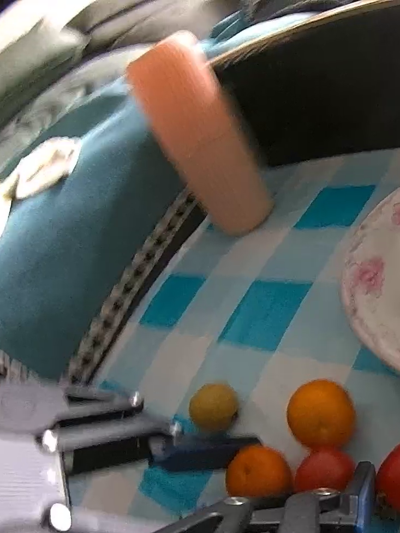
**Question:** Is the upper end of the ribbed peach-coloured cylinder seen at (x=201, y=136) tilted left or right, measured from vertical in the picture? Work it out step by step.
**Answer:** Ends: upper (x=153, y=46); lower (x=253, y=228)
Result: Left.

